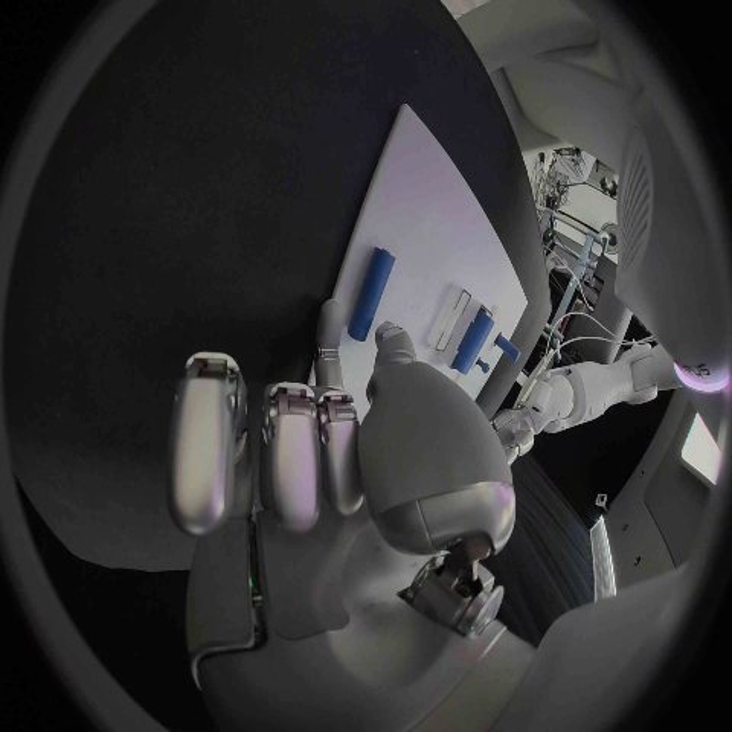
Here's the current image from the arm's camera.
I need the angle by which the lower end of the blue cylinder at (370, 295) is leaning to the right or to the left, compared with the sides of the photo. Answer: 19 degrees to the left
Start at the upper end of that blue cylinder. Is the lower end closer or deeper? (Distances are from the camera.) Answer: deeper
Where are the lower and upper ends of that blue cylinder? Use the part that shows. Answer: (355, 339) and (385, 250)
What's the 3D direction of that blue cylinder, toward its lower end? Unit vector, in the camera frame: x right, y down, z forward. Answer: [-0.38, 0.82, 0.43]
